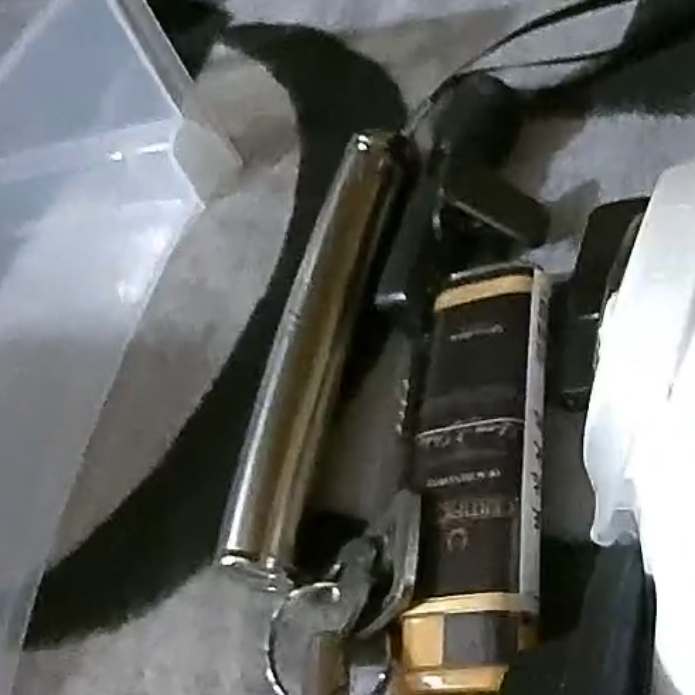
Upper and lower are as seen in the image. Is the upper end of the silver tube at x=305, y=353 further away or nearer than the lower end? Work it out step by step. Ends: upper x=385, y=133; lower x=244, y=579
Axis, lower to upper (right, down, forward): [0.26, -0.84, 0.48]
Result: further away
